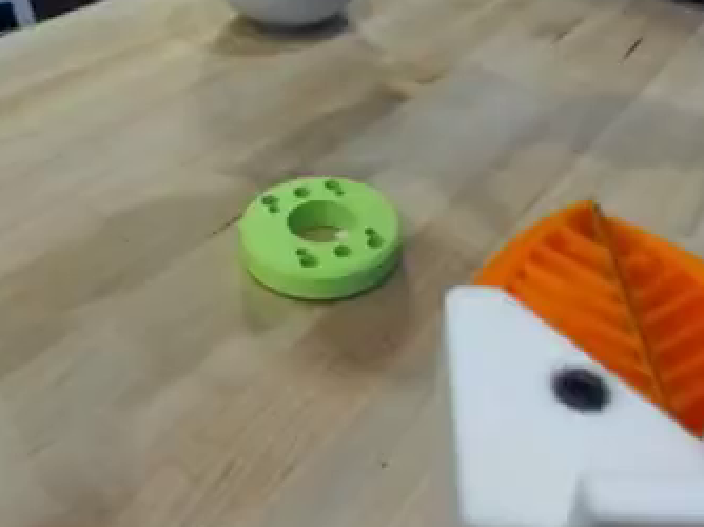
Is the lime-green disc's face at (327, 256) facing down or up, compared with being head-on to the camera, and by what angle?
48° up
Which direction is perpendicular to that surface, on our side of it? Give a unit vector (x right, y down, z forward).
[0.01, -0.74, -0.67]
